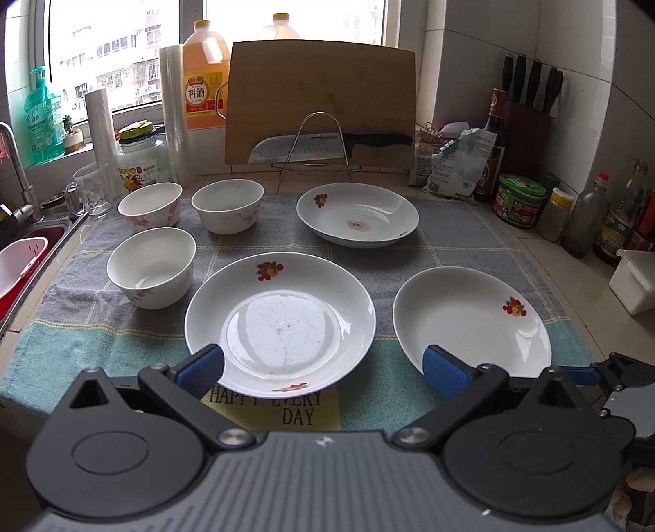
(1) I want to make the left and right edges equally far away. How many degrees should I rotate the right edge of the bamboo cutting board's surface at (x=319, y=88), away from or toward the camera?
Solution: Turn it toward the camera by 4 degrees.
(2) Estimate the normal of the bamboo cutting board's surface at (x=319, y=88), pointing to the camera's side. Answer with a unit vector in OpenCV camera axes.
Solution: (0.09, 0.28, -0.96)
